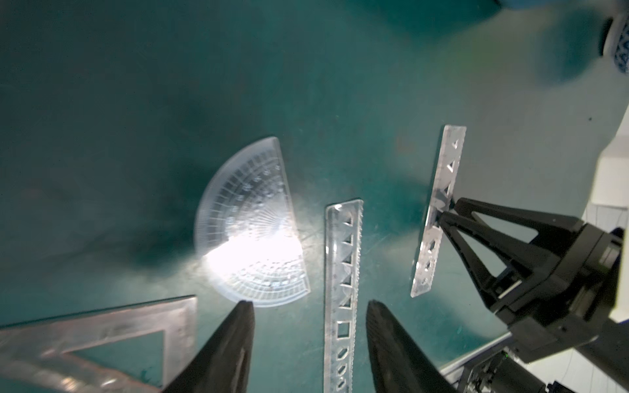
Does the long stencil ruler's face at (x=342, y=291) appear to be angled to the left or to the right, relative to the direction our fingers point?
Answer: to the right
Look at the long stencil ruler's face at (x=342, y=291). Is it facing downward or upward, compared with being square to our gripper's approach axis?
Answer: upward
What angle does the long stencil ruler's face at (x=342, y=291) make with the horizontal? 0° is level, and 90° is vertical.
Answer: 0°
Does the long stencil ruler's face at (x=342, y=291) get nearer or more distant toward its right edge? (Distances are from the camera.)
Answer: more distant
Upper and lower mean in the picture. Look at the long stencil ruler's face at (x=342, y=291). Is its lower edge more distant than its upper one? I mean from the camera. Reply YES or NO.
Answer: YES
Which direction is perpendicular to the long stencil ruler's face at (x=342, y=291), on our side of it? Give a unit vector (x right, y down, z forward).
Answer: [0.48, 0.27, -0.84]
